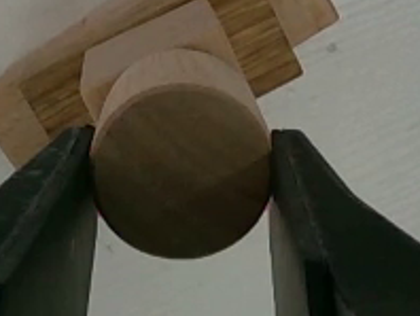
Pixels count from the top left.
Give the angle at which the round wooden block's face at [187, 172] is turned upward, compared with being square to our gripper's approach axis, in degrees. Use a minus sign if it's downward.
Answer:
39
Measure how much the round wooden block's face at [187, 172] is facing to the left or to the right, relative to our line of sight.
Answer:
1 degree to the right
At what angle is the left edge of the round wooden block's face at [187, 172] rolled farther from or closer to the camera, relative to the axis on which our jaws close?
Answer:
2 degrees closer to the camera
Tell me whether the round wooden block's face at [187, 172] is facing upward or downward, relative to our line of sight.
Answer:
downward
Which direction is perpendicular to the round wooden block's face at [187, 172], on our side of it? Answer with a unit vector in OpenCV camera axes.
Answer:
x=0.04, y=0.29, z=-0.96
